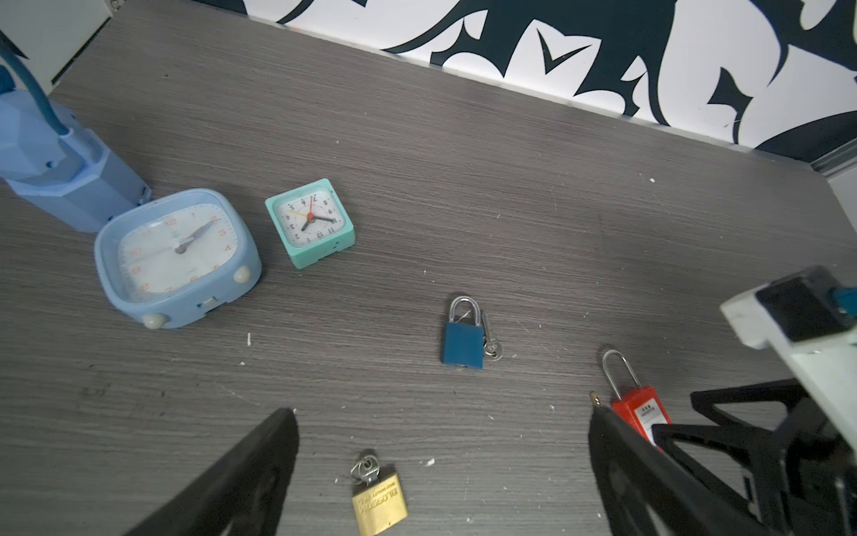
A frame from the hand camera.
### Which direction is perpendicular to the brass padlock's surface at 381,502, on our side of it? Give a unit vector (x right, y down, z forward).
[0.14, -0.37, -0.92]

